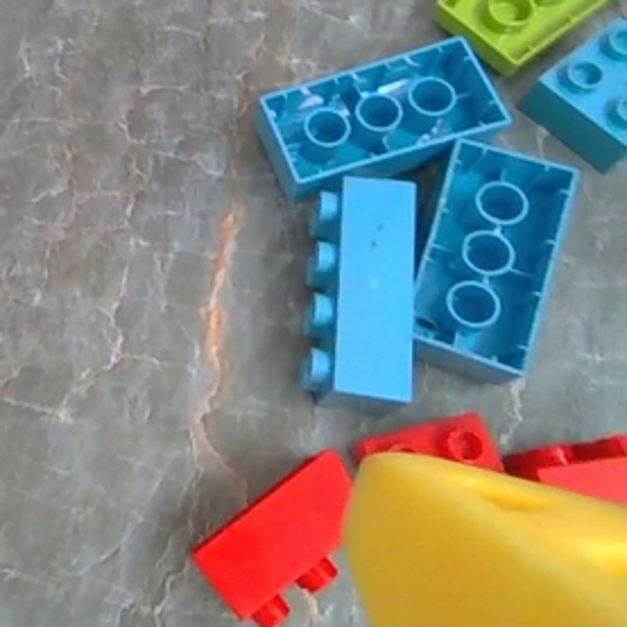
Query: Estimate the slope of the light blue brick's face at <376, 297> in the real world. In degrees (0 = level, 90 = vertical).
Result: 1°
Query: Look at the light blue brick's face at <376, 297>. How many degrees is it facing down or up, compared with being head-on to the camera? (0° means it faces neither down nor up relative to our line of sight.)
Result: up by 13°
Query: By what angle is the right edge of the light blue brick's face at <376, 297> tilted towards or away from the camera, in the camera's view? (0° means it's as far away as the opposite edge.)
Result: away from the camera by 12°
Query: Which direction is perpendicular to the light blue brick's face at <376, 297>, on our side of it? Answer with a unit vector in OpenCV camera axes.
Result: x=0.15, y=-0.21, z=-0.97
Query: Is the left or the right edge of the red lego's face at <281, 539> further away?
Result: the right edge
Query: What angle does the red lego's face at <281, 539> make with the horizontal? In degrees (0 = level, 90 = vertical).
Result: 4°
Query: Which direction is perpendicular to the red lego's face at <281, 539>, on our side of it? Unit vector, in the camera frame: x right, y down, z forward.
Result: x=0.18, y=-0.27, z=-0.94
